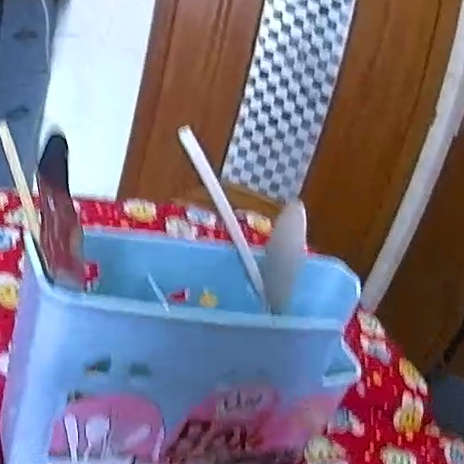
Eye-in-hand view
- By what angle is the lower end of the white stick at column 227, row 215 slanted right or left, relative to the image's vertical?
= Right by 25 degrees
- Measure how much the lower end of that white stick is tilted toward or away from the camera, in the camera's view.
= Away by 6 degrees
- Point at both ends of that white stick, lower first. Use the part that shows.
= column 267, row 306 and column 181, row 127
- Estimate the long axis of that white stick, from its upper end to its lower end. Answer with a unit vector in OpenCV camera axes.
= [0.42, 0.90, 0.13]
